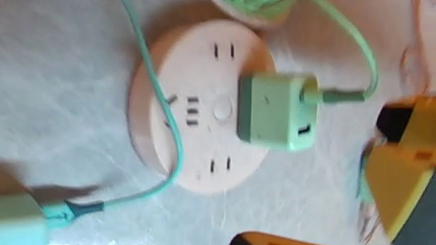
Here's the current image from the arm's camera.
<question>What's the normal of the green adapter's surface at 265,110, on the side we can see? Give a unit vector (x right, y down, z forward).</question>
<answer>[-0.72, 0.11, -0.68]</answer>
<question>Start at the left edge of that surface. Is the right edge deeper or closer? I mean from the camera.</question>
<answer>closer</answer>
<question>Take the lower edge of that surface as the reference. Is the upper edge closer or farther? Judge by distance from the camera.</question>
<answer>closer</answer>
